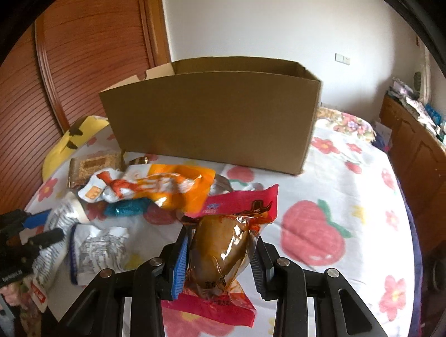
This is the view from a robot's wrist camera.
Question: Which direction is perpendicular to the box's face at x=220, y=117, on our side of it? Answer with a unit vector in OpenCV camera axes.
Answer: (-0.28, 0.68, -0.68)

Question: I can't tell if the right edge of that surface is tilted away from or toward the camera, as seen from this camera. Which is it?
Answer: toward

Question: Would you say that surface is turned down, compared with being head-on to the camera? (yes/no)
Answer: yes

